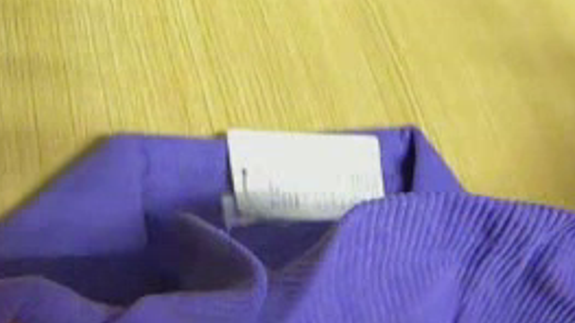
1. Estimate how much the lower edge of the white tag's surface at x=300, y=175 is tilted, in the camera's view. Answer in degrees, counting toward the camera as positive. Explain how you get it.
Normal (right, down, forward): [0.41, -0.40, -0.82]
Result: 24
